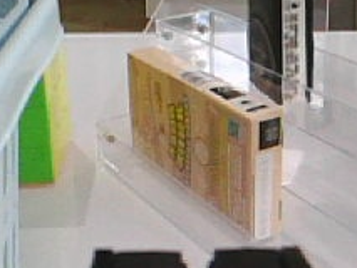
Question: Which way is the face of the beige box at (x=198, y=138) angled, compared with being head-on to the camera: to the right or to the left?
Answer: Left.

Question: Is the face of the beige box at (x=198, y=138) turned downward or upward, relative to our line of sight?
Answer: Down.

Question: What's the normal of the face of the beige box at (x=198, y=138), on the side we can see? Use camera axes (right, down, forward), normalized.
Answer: (-0.85, 0.22, -0.47)

